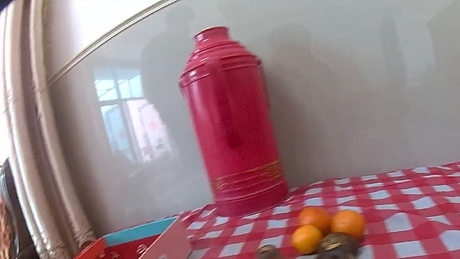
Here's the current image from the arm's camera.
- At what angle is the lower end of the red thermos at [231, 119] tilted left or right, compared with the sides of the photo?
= Right by 15 degrees.
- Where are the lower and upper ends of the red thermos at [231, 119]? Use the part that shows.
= [257, 212] and [209, 27]
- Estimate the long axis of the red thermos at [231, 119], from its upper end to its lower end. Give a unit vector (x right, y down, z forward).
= (0.27, 0.96, 0.01)
